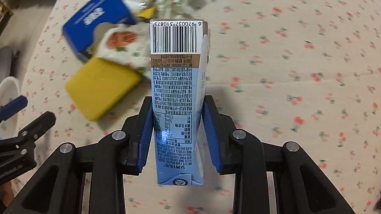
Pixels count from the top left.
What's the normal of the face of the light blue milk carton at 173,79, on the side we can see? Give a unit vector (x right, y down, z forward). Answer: [0.01, 0.33, -0.94]
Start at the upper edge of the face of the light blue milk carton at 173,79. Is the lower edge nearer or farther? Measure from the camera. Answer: Farther
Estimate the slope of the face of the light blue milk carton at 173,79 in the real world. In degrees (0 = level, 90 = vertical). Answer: 29 degrees
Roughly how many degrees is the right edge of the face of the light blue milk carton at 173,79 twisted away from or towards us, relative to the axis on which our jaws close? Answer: Towards by 3 degrees
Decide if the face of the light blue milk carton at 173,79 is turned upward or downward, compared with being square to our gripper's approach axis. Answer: Up
